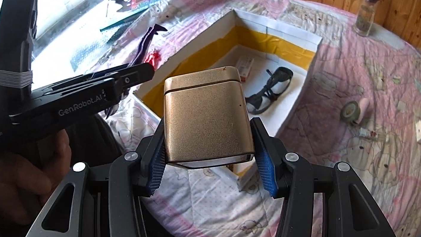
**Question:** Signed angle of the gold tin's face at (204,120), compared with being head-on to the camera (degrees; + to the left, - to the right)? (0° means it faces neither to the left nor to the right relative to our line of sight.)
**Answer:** 12

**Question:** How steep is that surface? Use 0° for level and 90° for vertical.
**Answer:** 14°.

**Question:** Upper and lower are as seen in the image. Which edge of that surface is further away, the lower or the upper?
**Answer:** Upper.

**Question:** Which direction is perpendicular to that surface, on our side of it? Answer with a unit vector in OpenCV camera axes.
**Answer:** x=-0.18, y=-0.26, z=-0.95

